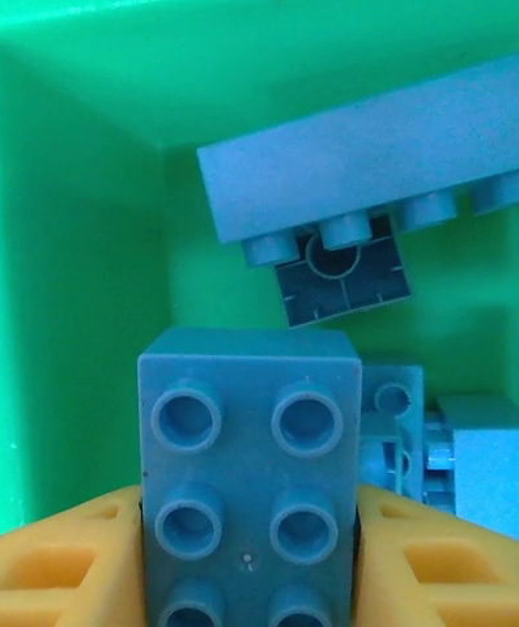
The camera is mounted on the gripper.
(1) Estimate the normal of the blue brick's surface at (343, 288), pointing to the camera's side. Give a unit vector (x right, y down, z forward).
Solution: x=-0.11, y=0.14, z=-0.98
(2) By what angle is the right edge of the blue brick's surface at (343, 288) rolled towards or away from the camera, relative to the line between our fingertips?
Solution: 8° towards.
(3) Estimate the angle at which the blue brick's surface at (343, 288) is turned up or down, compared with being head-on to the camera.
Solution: 5° down.
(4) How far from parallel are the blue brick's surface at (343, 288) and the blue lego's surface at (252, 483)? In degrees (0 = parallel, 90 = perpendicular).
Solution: 6°.
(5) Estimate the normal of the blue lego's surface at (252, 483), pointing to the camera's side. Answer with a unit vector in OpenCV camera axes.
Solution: x=-0.01, y=0.09, z=-1.00
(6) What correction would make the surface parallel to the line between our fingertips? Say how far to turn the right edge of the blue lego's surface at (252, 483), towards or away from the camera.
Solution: Turn it 2° away from the camera.
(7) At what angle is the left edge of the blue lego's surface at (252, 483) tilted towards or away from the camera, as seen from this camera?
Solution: 2° away.
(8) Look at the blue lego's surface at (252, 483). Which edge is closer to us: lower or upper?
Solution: Upper.
